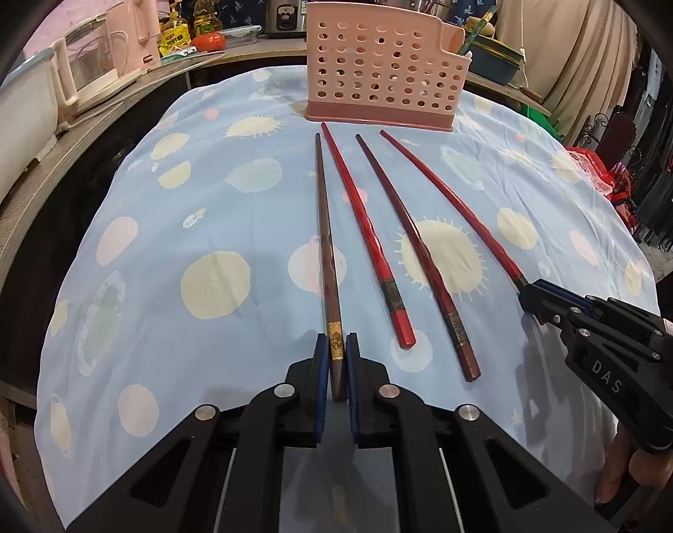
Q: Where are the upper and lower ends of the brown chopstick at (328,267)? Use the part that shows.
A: (317,133) and (341,401)
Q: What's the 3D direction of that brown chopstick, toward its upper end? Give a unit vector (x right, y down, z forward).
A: x=-0.09, y=-0.82, z=0.56
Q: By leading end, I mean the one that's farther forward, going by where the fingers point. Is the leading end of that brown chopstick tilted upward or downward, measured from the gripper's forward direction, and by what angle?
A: Up by 42°
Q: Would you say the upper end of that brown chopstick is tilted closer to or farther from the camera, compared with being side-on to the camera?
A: Farther
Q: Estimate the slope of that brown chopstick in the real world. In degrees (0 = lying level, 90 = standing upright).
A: 1°
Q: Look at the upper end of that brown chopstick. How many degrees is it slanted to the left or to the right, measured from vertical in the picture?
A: Left by 5°
